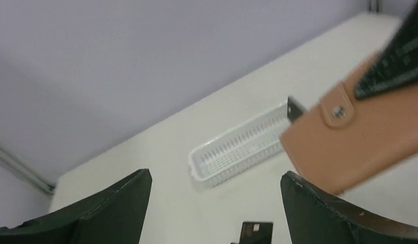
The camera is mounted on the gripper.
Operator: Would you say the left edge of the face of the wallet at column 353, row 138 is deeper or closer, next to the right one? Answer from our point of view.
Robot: deeper
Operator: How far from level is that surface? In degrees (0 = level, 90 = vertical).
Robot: 26 degrees
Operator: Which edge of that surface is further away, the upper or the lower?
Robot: the upper edge
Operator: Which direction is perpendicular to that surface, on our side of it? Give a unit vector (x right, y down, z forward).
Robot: x=-0.69, y=-0.39, z=-0.61
